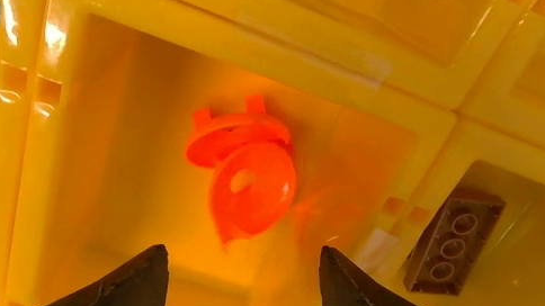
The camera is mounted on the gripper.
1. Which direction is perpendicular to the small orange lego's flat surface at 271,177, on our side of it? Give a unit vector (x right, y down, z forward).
(0.09, 0.33, -0.94)
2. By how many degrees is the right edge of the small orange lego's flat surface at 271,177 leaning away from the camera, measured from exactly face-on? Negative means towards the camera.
5
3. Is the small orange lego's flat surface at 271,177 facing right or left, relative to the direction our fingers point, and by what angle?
Right by 4°
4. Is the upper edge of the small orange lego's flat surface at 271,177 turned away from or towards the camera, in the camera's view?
Towards
